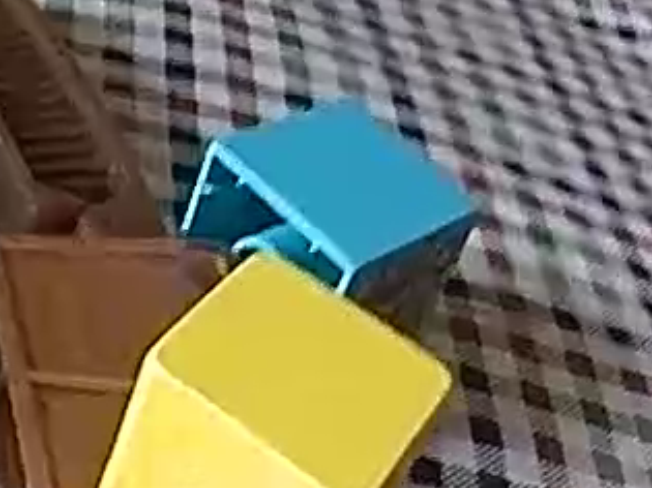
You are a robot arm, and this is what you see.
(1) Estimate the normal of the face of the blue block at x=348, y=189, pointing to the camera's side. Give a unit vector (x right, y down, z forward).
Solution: (0.35, -0.76, -0.55)
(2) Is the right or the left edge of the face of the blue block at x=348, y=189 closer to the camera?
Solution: The left edge
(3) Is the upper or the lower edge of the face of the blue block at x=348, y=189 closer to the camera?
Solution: The lower edge
